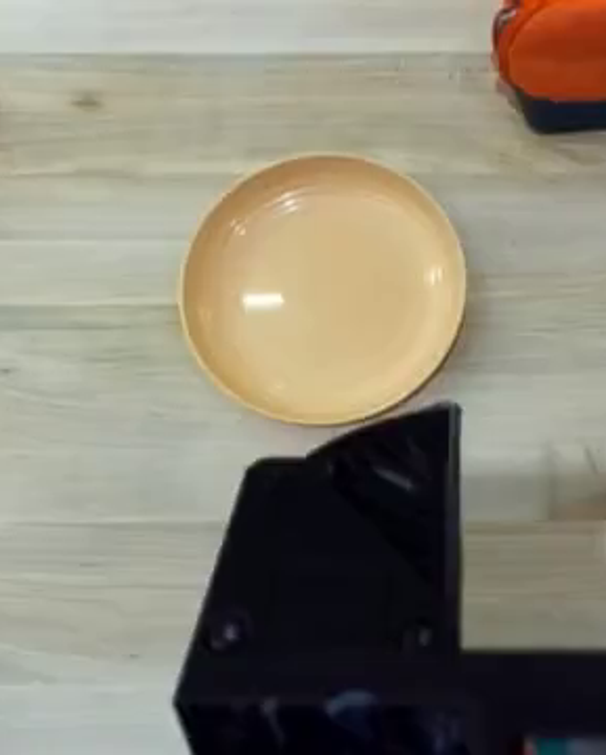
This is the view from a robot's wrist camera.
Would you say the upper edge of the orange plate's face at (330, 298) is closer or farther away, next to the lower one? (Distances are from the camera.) farther away
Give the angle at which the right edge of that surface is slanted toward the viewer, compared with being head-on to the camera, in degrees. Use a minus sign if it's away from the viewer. 10
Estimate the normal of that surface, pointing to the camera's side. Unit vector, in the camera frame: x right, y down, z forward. (-0.20, -0.22, -0.95)
